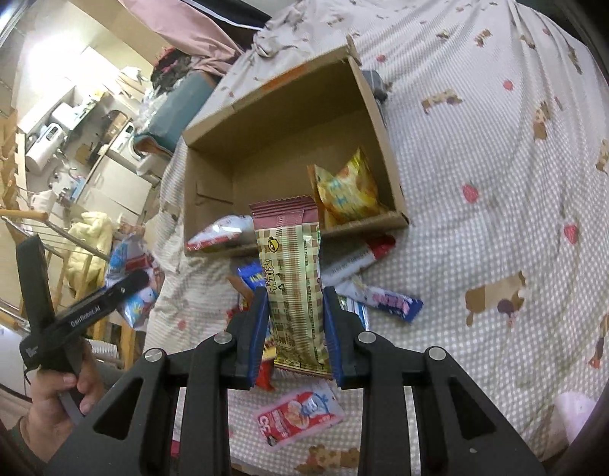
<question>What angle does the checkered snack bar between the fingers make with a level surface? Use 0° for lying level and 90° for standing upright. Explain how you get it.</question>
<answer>Ends: upper [284, 198]; lower [302, 379]
Axis, lower to upper (right, down, forward): [-0.09, -0.99, -0.14]
Up: [-0.49, -0.41, -0.77]
Result: 33°</answer>
